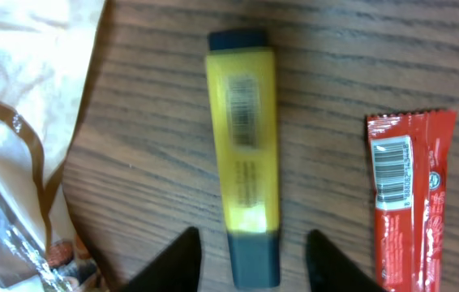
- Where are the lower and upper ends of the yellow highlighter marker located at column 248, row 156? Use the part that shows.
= column 258, row 288 and column 239, row 29
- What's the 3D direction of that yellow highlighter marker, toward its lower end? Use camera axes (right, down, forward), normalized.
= x=0.09, y=0.94, z=0.34
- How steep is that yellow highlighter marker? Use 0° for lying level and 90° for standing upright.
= 0 degrees.
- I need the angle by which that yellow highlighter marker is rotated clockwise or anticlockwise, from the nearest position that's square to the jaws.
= 4 degrees anticlockwise.
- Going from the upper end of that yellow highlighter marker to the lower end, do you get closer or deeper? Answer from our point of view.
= Deeper.
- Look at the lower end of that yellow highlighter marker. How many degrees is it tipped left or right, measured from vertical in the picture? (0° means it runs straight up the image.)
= 4 degrees right.
